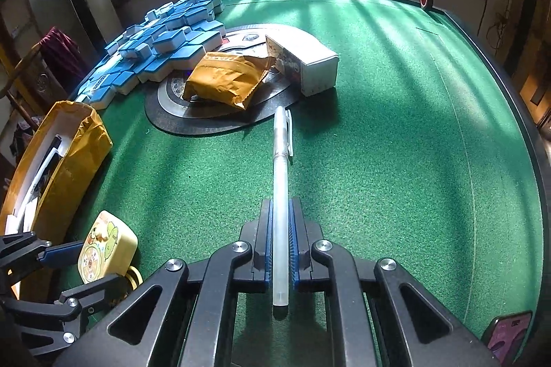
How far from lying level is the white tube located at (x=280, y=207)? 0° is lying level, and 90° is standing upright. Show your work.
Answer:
Ends: upper (x=280, y=106); lower (x=280, y=306)
Axis, lower to upper (right, down, forward): x=0.01, y=-0.85, z=0.52
Up: x=-0.12, y=-0.43, z=-0.90
Result: 6°
